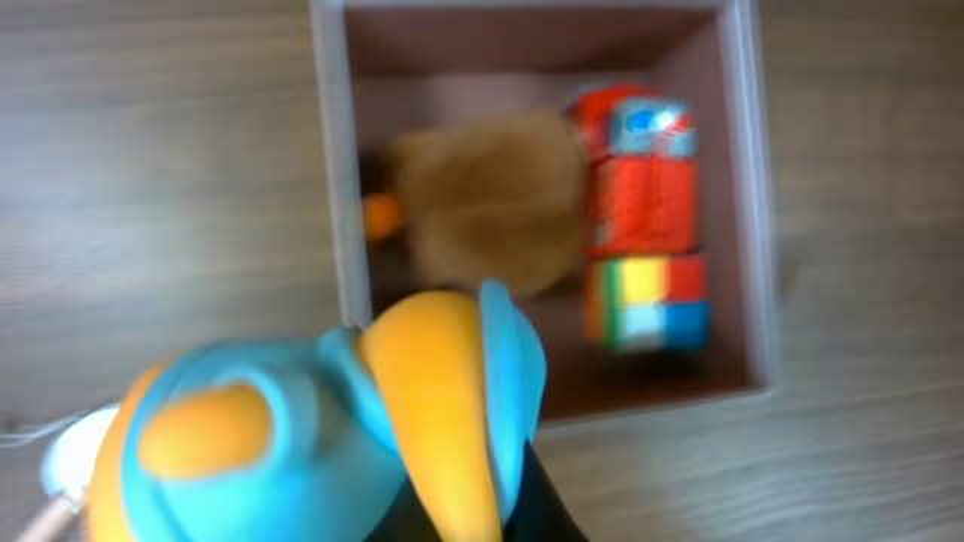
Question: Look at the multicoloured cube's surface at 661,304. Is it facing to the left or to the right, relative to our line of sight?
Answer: to the right

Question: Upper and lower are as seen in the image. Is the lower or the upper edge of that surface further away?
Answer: the lower edge

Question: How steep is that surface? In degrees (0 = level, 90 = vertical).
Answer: 8 degrees

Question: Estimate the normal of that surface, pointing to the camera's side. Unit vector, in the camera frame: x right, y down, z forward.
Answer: (0.13, 0.14, -0.98)

